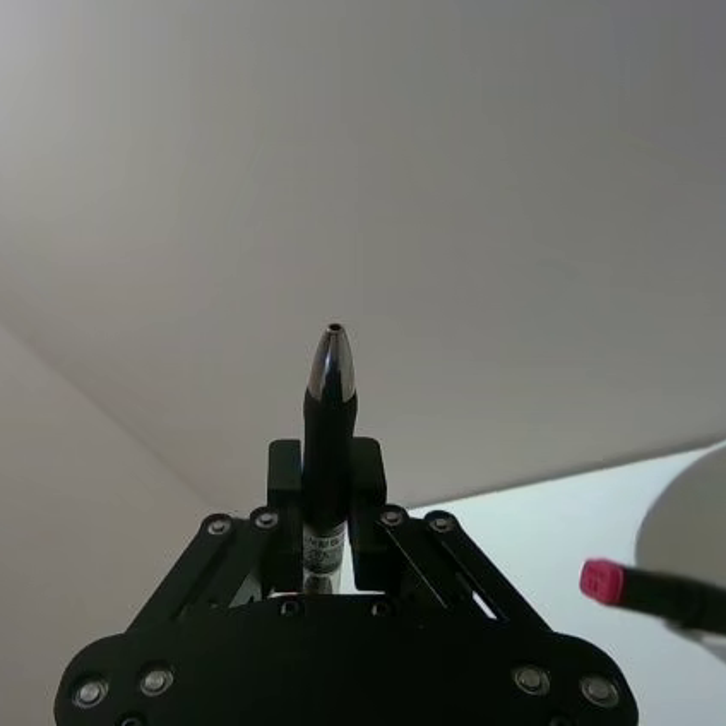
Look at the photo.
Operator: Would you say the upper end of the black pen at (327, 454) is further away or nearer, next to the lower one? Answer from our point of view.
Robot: nearer
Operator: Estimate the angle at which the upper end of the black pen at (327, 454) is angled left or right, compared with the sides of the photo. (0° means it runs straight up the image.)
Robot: right by 5°
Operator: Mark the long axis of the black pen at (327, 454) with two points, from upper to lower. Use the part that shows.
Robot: (338, 324) and (316, 593)
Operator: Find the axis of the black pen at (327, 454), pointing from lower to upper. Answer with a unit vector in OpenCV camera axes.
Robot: [0.09, -0.89, -0.44]
